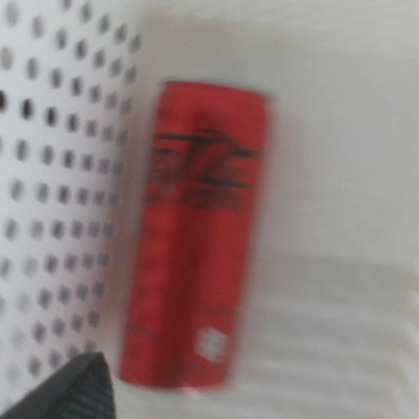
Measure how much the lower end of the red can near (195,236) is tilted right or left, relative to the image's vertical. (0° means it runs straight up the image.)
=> left by 9 degrees
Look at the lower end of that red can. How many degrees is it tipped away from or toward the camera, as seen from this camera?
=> away by 2 degrees
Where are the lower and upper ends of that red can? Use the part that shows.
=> (169,391) and (220,84)
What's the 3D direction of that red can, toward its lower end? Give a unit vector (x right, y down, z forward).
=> x=-0.16, y=0.99, z=-0.01
